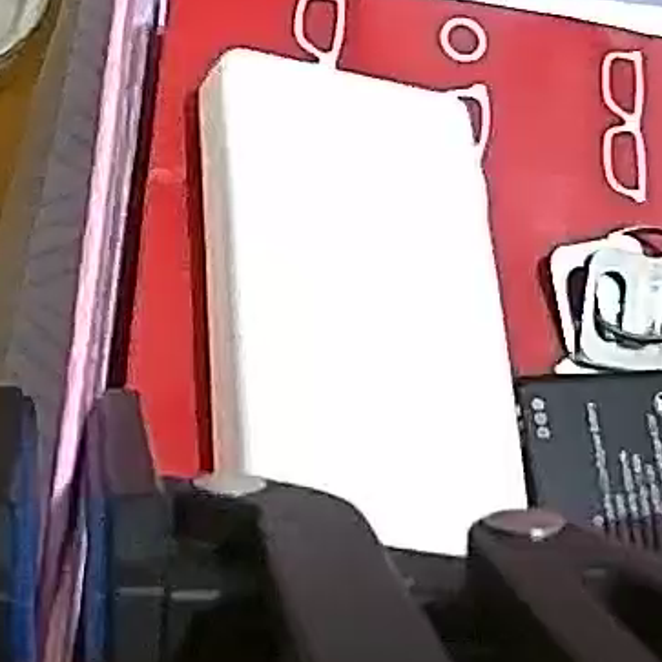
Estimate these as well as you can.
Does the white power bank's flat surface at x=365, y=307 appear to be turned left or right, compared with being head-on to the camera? Right.
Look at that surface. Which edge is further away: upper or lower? Upper.
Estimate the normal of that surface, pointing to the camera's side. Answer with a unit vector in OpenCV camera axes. x=0.44, y=-0.37, z=-0.82
